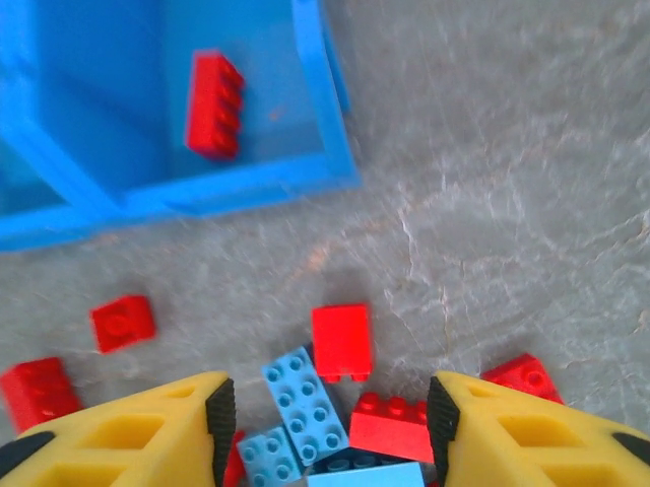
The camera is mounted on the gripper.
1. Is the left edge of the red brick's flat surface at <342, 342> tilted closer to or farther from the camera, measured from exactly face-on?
farther
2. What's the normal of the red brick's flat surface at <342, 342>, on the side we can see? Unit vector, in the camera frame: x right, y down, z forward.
(-0.22, -0.13, -0.97)
